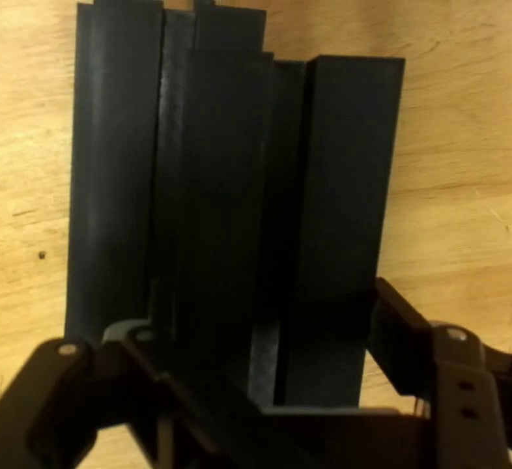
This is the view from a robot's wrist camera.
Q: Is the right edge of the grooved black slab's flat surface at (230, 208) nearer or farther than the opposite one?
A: Farther
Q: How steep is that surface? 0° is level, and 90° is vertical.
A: 6°
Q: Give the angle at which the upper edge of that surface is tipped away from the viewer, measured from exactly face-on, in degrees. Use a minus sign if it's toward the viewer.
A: -8
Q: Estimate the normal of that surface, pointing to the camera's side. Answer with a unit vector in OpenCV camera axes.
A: x=0.27, y=0.19, z=-0.94
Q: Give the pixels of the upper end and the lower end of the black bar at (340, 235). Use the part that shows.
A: (356, 55) and (325, 411)
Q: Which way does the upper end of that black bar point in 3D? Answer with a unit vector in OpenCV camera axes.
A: x=0.05, y=-0.98, z=-0.19
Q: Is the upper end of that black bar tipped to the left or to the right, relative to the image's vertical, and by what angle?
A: 5° right
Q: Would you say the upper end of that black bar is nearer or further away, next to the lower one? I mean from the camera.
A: Nearer
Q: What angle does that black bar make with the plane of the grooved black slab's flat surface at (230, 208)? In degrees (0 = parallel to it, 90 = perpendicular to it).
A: 0°
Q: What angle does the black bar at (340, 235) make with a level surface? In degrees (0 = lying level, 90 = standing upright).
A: 1°
